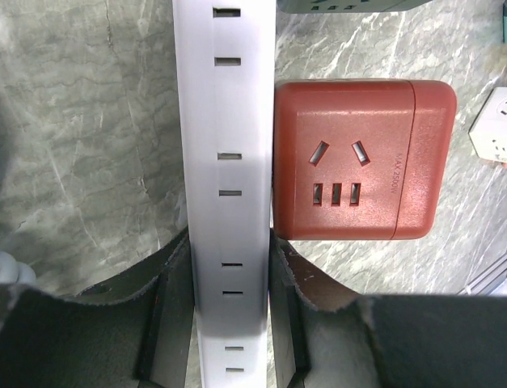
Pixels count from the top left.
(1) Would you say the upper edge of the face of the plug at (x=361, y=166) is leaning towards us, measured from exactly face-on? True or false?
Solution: True
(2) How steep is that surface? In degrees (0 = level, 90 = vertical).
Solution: 33°
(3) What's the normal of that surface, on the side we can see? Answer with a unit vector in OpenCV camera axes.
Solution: x=0.02, y=0.33, z=-0.94
